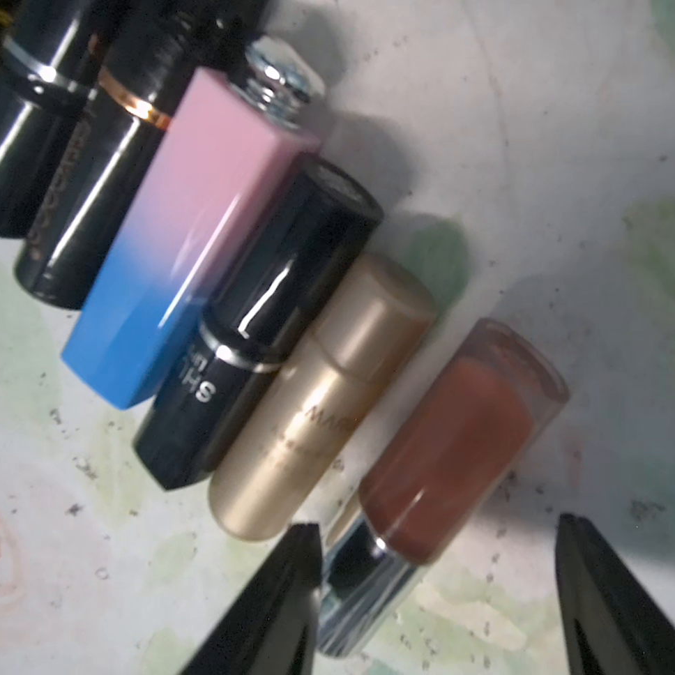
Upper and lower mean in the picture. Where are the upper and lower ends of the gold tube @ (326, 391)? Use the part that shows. (408, 273) and (229, 533)
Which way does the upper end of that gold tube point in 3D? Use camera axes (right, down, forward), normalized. x=0.53, y=-0.74, z=-0.42
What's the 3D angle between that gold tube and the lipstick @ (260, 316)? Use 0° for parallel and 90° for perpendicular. 2°
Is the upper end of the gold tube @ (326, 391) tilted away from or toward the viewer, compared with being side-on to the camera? Toward
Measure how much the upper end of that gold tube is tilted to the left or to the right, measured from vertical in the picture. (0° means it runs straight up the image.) Right by 35°
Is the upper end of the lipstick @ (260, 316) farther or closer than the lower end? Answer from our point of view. Closer
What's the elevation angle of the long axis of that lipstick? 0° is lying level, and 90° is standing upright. 2°
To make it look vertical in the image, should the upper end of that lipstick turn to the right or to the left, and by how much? Turn it left by 33°
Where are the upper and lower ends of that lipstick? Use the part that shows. (351, 178) and (152, 481)
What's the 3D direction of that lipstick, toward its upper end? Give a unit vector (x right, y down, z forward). x=0.54, y=-0.72, z=-0.43
